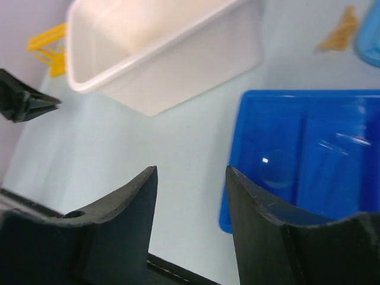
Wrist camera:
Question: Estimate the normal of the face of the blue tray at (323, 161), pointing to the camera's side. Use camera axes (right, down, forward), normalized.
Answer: x=-0.44, y=-0.26, z=-0.86

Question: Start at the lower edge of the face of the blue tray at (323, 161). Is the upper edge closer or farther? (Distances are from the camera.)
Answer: Farther.

